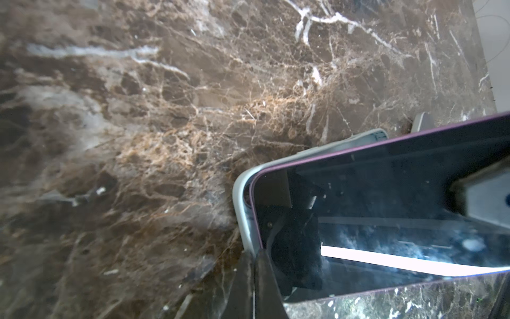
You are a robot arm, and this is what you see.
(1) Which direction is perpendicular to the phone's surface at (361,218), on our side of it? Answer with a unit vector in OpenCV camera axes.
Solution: (-0.03, 0.03, -1.00)
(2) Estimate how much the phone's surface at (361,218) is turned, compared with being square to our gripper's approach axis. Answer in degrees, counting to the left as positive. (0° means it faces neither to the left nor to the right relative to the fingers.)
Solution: 3
